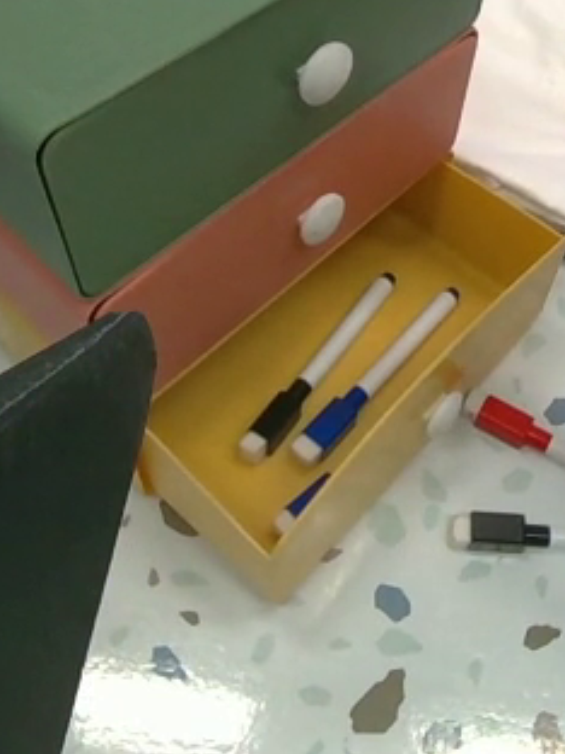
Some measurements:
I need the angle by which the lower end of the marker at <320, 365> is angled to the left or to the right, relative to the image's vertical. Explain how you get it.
Ends: lower <244, 459>; upper <392, 276>
Result: 39° left
